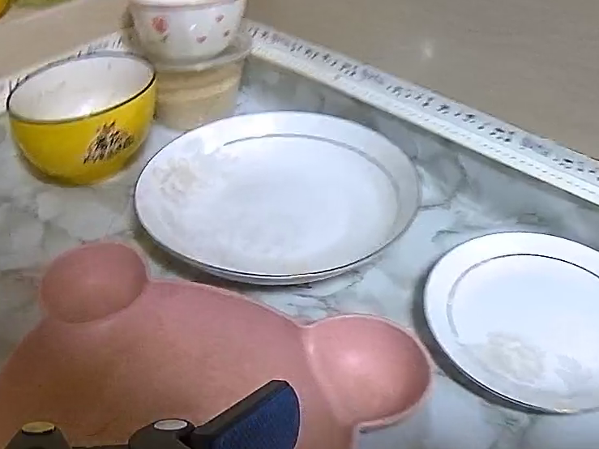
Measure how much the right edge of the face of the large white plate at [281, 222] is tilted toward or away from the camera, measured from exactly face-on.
0 degrees
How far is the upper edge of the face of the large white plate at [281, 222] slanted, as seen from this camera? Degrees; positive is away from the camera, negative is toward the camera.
53
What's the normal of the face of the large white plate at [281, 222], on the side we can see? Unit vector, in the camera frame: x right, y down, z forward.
x=0.02, y=-0.79, z=-0.61
